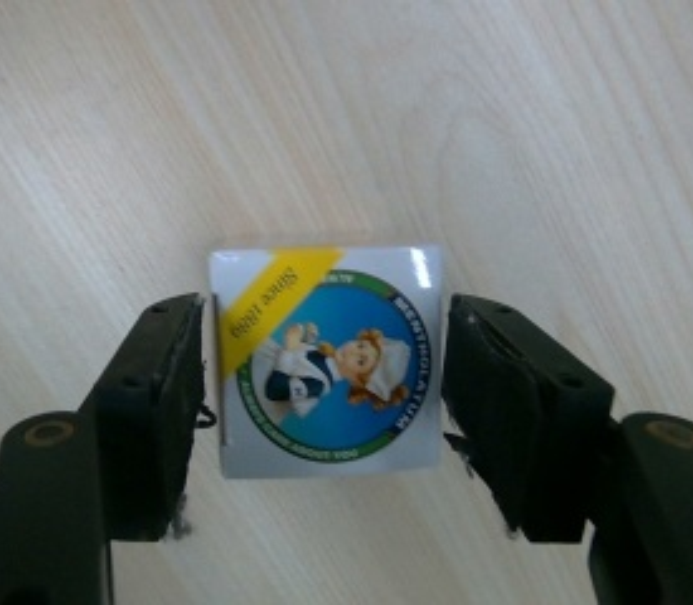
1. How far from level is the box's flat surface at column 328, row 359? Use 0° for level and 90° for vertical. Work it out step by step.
Normal (right, down, forward): x=0.14, y=0.10, z=-0.99
Up: x=0.16, y=0.17, z=-0.97
Result: 4 deg
